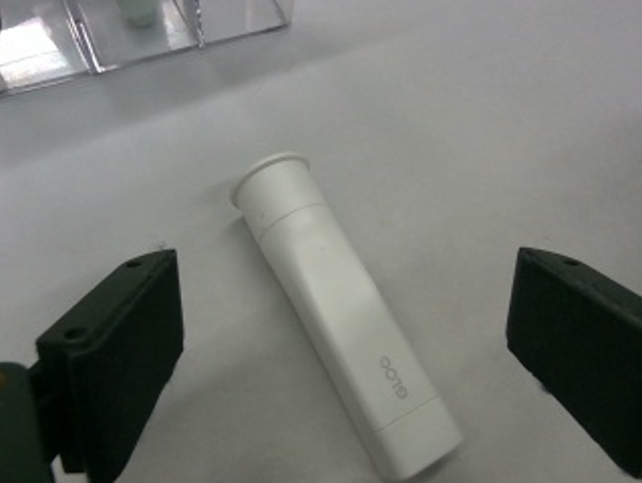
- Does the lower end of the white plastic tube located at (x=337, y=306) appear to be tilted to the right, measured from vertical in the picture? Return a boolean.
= True
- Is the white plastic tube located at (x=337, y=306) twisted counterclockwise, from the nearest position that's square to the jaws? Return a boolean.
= True
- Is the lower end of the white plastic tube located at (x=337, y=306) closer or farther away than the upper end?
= Closer.
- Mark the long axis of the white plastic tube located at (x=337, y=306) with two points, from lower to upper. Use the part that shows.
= (x=425, y=468) and (x=257, y=162)
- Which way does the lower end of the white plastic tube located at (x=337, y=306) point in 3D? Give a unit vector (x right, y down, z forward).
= x=0.47, y=0.82, z=-0.32
